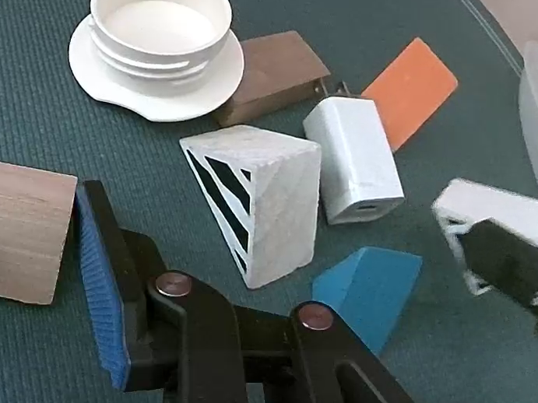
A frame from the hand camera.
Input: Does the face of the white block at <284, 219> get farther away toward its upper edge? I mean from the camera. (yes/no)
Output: No
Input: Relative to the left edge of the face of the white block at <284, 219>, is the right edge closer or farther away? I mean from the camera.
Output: Farther away
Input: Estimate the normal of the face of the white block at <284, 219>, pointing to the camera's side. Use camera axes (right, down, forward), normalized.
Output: [0.67, 0.28, -0.69]
